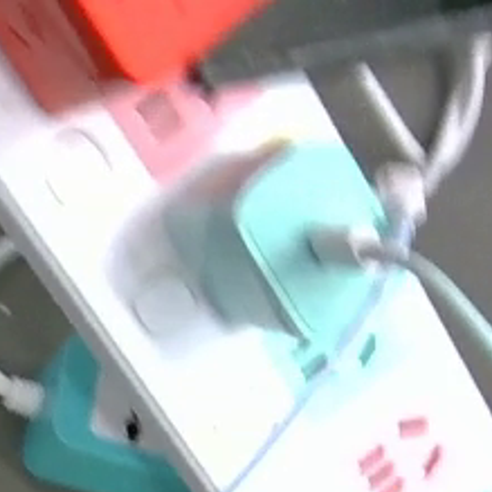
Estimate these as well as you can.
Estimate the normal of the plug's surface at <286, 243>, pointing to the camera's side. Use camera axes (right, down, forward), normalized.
[0.44, -0.01, -0.90]
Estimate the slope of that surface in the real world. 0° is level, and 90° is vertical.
33°
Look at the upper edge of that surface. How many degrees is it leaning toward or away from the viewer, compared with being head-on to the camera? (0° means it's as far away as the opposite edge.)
0°
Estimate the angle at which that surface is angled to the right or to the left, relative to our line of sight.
28° to the right
